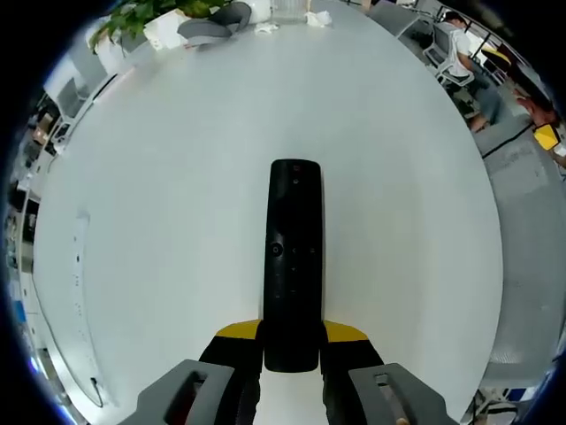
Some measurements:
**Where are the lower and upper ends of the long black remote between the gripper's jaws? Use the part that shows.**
(290, 371) and (293, 159)

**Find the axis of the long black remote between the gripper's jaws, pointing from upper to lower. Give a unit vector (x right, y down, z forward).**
(-0.03, 0.95, -0.32)

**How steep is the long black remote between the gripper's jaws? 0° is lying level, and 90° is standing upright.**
3 degrees.

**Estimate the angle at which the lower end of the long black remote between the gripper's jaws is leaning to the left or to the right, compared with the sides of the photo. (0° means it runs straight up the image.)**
Left by 1 degree.

